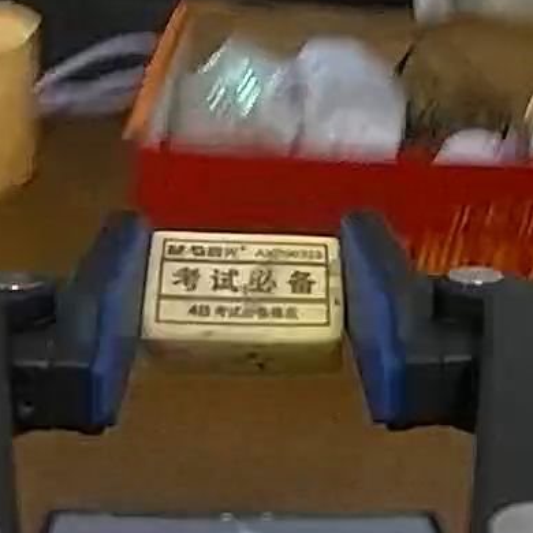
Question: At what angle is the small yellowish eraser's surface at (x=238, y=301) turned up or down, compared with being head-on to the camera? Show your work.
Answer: Normal (right, down, forward): [-0.02, -0.58, -0.81]
Result: up by 34°

